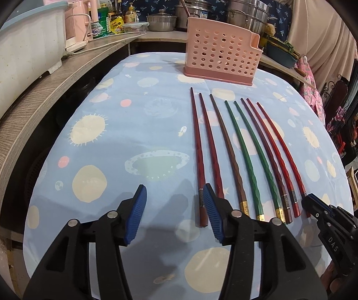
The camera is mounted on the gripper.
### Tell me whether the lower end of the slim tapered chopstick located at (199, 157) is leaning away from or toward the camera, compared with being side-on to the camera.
Toward the camera.

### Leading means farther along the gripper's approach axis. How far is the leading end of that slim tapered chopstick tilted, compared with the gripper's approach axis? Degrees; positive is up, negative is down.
39

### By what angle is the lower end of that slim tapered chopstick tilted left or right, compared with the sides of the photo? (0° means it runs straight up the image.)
Right by 5°.

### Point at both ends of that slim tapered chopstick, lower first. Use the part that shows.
(202, 227) and (191, 87)

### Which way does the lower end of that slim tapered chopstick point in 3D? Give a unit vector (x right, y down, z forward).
[-0.01, 0.82, -0.58]

